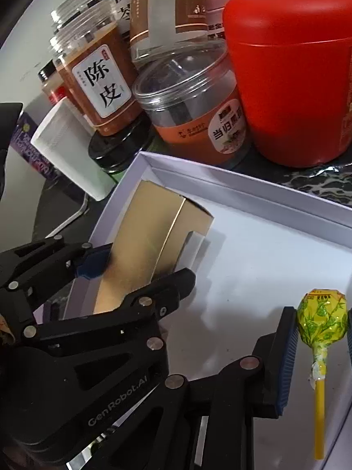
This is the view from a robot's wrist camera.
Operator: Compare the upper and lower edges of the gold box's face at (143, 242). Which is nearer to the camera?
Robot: Lower.
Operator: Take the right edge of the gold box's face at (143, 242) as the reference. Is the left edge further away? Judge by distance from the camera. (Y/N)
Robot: Y
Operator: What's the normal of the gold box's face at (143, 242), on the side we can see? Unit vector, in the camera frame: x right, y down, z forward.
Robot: [-0.55, -0.17, -0.81]
